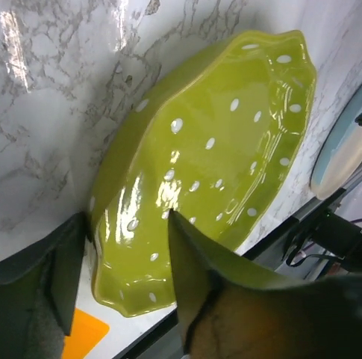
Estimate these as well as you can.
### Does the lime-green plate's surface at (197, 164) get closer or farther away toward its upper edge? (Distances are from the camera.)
Closer.

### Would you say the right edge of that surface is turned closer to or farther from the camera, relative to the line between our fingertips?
Farther from the camera.

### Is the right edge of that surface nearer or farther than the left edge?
Farther.

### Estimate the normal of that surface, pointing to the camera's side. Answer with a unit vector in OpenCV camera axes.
(0.70, 0.49, -0.52)

